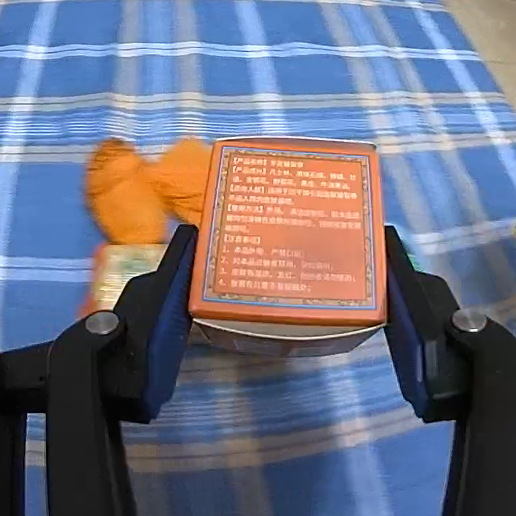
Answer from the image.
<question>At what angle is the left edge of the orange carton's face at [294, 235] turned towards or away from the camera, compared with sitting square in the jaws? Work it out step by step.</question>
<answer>Normal (right, down, forward): x=0.01, y=-0.32, z=-0.95
Line between the fingertips: x=1.00, y=0.01, z=-0.06
Result: Towards by 3 degrees</answer>
